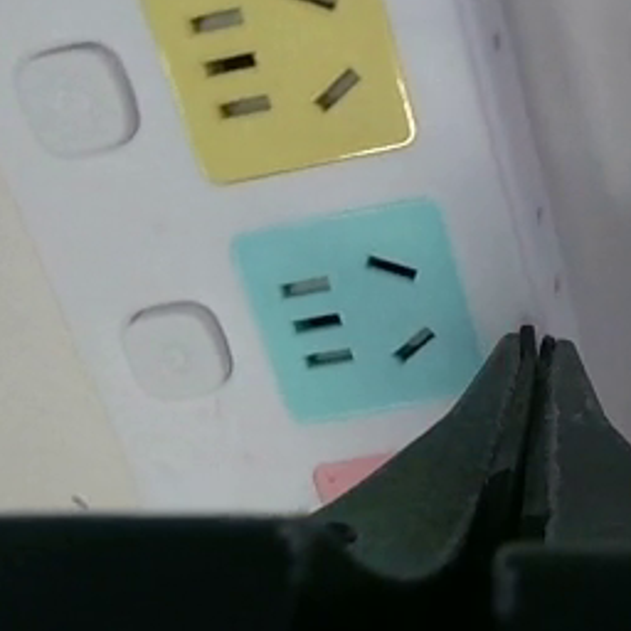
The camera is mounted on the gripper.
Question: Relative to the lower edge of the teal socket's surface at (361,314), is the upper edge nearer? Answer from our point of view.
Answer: yep

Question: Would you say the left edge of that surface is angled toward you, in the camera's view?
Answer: nope

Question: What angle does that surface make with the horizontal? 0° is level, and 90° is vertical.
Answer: 2 deg

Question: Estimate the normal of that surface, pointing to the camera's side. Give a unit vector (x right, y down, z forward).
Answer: [-0.25, 0.41, -0.88]

